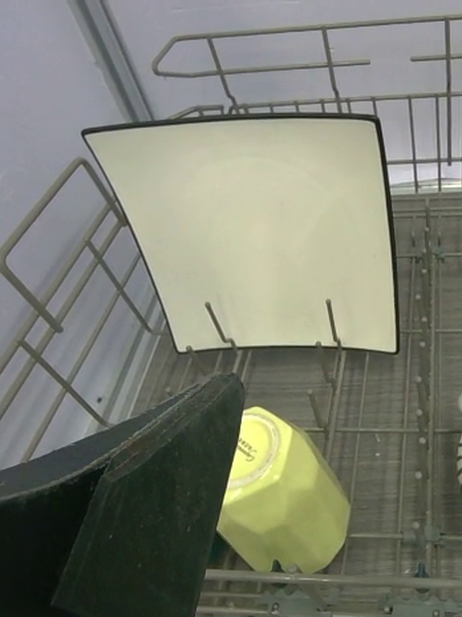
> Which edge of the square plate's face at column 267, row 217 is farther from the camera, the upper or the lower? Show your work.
Normal (right, down, forward): [-0.30, 0.60, -0.74]
Result: lower
